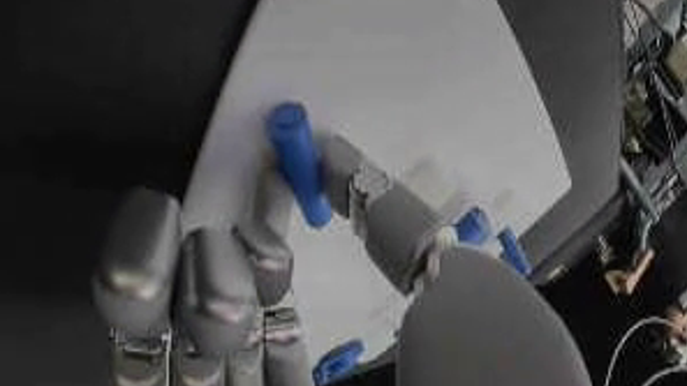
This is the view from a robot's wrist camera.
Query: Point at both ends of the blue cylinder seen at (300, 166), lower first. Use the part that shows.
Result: (321, 227) and (279, 106)
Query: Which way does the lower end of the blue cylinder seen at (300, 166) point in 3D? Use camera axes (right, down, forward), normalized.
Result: (0.17, 0.61, 0.78)
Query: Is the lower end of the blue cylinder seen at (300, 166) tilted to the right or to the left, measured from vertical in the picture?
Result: To the right.
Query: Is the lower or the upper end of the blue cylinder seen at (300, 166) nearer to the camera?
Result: The upper end.
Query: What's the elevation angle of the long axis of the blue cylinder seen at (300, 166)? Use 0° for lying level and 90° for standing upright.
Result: 5°.
